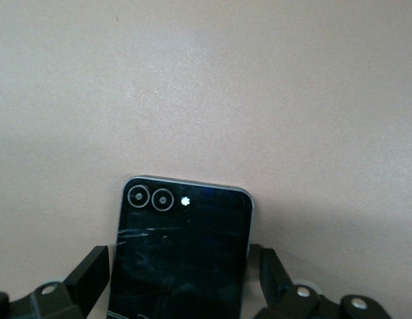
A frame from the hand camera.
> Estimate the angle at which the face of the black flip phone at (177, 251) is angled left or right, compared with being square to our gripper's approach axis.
left by 3 degrees
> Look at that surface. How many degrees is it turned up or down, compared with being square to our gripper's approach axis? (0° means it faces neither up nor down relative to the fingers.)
up by 8 degrees
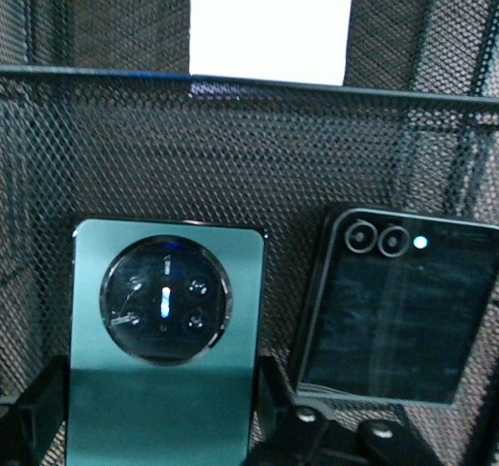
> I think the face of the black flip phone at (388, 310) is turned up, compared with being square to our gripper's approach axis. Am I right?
no
